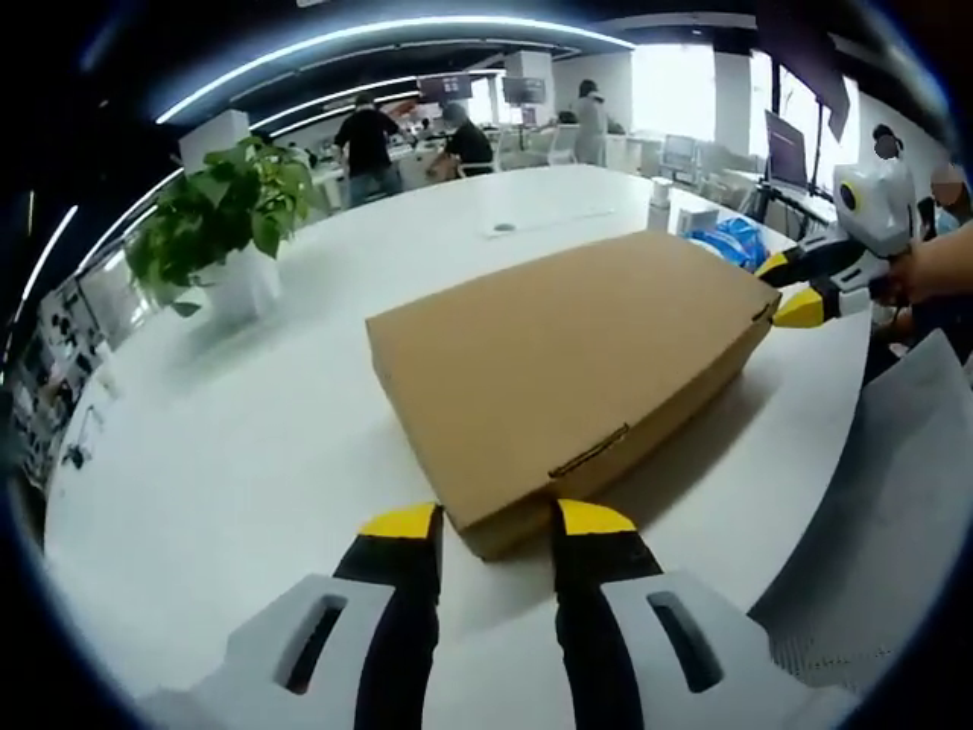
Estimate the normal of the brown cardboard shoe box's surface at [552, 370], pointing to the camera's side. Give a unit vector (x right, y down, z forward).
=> x=-0.11, y=-0.72, z=-0.69
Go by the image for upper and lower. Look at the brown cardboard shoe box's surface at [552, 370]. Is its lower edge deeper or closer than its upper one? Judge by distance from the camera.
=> closer
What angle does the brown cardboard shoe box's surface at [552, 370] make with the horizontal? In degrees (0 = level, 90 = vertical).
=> 0 degrees
